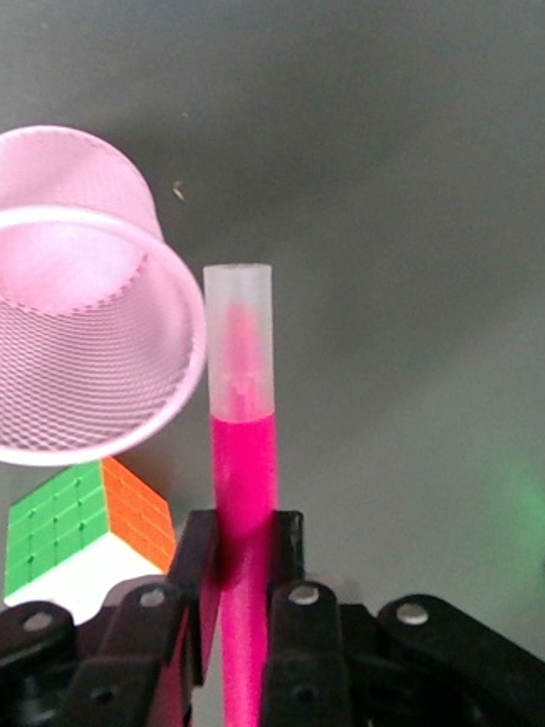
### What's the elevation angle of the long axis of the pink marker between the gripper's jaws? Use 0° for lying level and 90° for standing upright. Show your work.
Ends: lower <247, 726>; upper <240, 265>
Axis, upper to lower (right, down, forward): (0.01, 0.99, 0.14)
Up: (0.27, 0.55, -0.79)
Result: 26°

